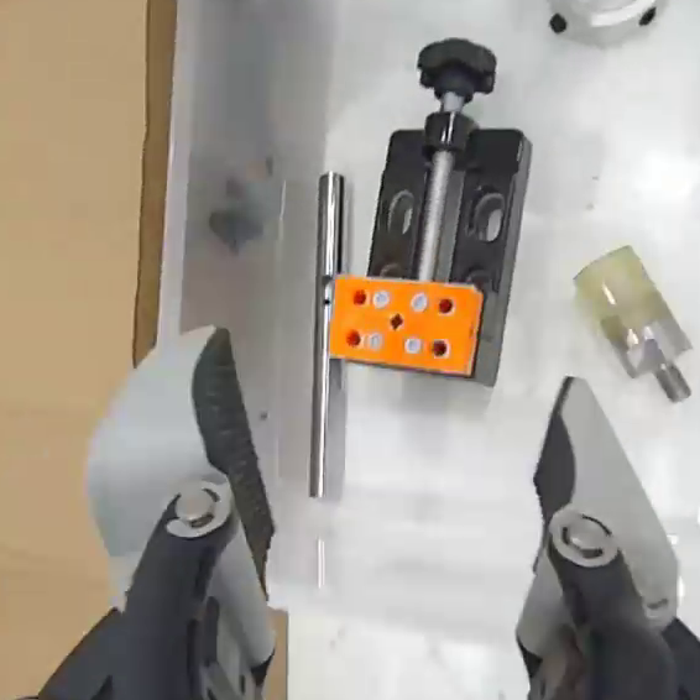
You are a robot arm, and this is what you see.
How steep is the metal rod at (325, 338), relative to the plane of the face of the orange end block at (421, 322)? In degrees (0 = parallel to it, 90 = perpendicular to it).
0°
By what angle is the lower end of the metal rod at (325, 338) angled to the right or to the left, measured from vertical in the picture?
2° left
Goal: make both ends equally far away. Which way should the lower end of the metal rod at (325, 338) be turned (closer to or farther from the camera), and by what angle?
turn it 5° farther from the camera
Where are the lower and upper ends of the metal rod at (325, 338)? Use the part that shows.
(321, 499) and (330, 172)
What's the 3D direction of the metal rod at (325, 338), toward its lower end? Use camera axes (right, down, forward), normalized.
(-0.03, 1.00, -0.06)
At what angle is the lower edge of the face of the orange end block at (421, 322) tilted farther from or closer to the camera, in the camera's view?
6° closer
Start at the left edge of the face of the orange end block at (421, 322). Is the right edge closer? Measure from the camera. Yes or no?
yes
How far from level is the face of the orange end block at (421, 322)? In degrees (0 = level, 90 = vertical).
2°
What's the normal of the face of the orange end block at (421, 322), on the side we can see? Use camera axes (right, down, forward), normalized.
(-0.39, -0.06, -0.92)
